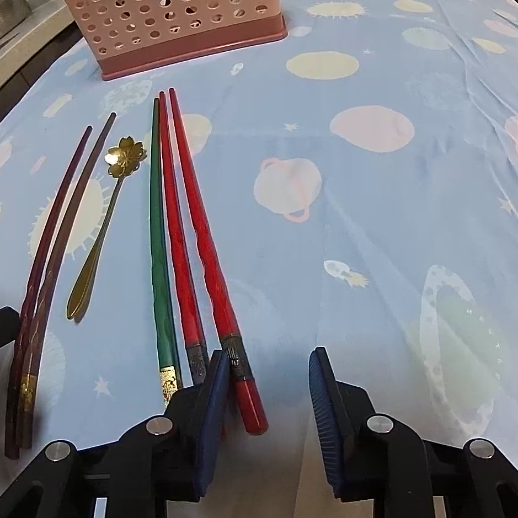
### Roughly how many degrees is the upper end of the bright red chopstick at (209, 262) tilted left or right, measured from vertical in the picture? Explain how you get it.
Ends: upper (171, 88); lower (259, 434)
Result: left by 14 deg

